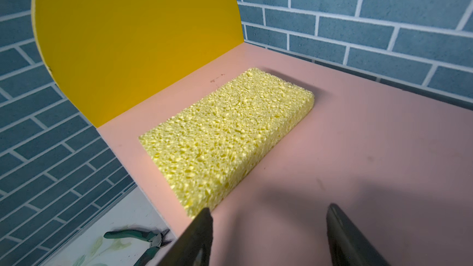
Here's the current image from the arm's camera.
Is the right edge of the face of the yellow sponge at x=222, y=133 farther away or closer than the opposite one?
closer
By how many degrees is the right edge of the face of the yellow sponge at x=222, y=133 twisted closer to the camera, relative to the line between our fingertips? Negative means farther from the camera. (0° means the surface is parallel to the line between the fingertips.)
5
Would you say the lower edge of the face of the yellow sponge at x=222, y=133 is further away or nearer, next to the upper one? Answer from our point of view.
nearer
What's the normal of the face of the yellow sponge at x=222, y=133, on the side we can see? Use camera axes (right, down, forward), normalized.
[-0.19, -0.65, -0.73]
